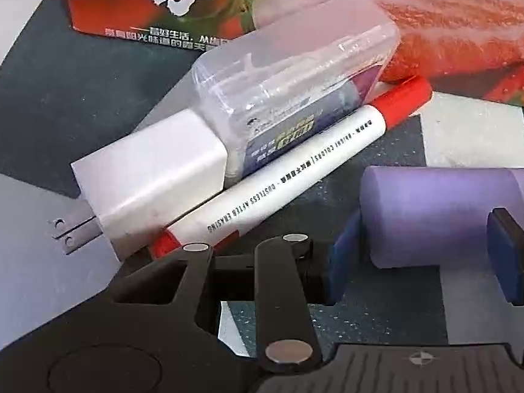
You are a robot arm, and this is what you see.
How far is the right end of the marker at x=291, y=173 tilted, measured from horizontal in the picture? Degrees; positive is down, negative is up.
-33
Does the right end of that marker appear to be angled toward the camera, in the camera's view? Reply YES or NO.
NO
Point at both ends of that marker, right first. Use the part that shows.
x=429, y=84 and x=156, y=262
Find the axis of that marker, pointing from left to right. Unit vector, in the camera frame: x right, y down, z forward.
x=0.77, y=-0.51, z=0.38
